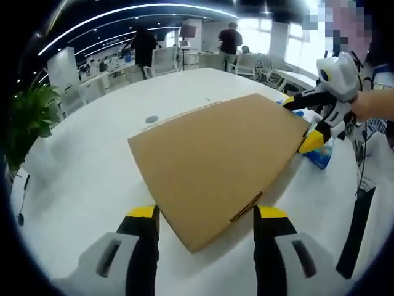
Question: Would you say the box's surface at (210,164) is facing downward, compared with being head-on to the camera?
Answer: No

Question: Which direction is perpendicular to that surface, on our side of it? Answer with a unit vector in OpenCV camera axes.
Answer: x=0.00, y=-0.68, z=-0.73

